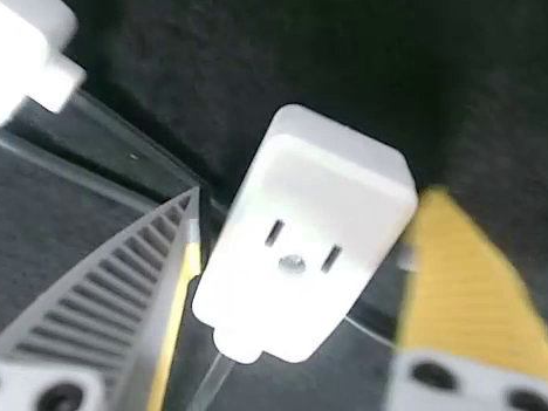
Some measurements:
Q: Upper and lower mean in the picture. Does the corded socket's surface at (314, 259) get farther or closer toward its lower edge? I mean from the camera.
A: Farther.
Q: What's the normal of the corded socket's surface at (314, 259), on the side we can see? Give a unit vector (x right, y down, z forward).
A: (-0.12, 0.56, -0.82)
